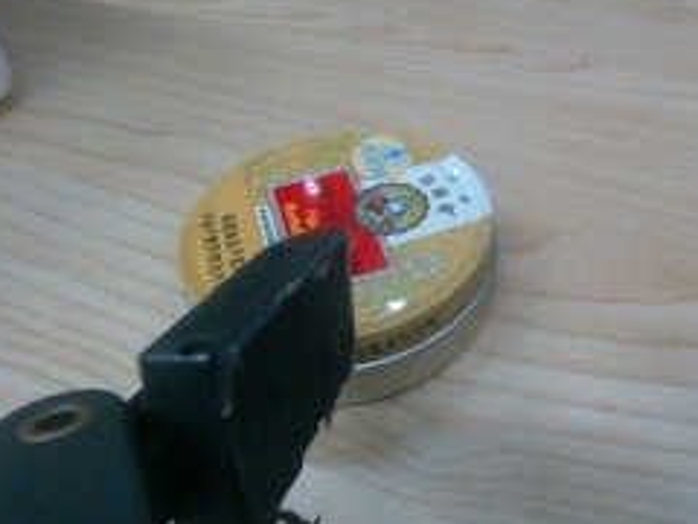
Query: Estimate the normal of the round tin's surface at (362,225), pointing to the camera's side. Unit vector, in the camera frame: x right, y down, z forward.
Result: x=-0.16, y=-0.68, z=-0.71
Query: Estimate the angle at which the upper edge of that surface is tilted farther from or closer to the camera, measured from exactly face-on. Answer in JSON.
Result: {"direction": "farther", "degrees": 47}
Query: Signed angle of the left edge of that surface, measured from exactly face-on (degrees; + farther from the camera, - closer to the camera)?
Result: 12
